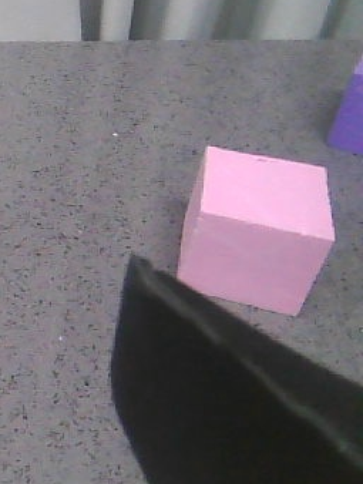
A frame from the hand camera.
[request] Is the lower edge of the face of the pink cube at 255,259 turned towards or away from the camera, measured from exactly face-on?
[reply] away
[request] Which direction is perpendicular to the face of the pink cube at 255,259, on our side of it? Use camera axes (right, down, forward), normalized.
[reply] [-0.10, 0.67, -0.73]
